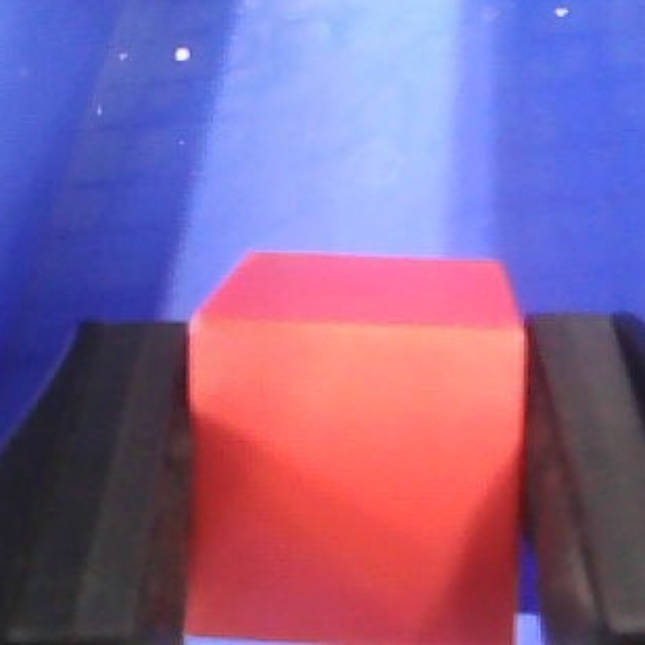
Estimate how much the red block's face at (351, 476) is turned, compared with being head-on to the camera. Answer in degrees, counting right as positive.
-1
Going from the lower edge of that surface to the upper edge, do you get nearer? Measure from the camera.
yep
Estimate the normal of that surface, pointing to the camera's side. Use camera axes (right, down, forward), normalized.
(-0.04, 0.27, -0.96)
